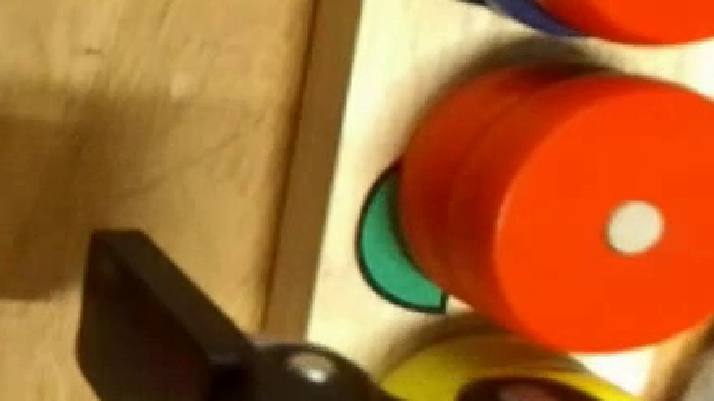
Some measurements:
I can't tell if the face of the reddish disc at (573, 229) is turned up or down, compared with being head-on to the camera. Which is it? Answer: Down
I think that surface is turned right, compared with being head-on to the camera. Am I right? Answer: Yes
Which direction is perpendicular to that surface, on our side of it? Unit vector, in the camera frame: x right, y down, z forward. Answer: x=0.48, y=0.26, z=-0.84
